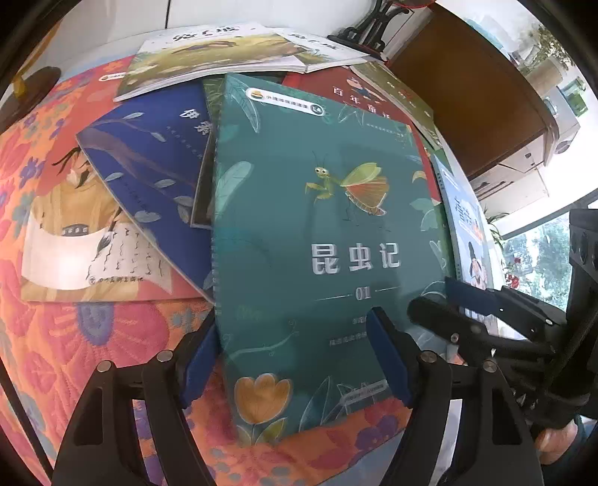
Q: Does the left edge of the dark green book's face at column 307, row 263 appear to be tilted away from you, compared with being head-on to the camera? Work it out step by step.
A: Normal (right, down, forward): [0.38, -0.16, -0.91]
Result: No
